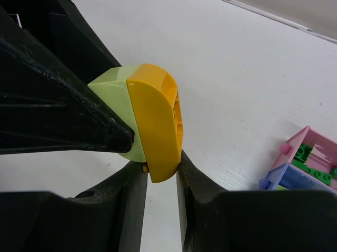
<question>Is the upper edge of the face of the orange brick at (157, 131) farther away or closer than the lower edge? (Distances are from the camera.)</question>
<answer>Closer.</answer>
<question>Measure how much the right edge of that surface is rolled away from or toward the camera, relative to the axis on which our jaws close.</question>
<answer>Away by 3 degrees.</answer>
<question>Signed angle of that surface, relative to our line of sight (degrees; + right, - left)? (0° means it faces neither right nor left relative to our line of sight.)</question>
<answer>1</answer>
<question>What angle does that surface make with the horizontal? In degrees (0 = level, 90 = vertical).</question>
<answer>55 degrees.</answer>
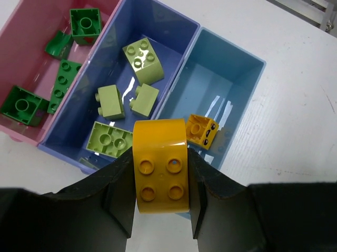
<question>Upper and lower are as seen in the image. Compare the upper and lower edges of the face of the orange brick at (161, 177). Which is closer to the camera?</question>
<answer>Upper.</answer>
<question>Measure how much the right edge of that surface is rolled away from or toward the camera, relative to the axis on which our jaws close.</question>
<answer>Toward by 4 degrees.</answer>
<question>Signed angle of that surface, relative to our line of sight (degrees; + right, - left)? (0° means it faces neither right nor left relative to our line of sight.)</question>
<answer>-6</answer>
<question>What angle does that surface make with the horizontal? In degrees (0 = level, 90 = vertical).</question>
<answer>16 degrees.</answer>
